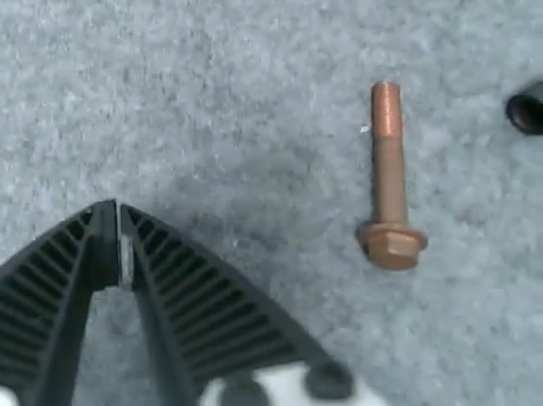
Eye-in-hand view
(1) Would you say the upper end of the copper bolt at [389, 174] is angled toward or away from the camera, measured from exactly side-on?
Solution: Away from the camera.
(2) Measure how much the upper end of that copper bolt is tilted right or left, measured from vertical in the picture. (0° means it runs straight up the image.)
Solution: 3 degrees left.
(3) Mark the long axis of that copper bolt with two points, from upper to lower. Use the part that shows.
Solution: [384, 82] and [394, 269]
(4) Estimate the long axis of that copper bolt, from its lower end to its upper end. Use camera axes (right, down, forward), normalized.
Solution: x=0.09, y=-0.86, z=0.50
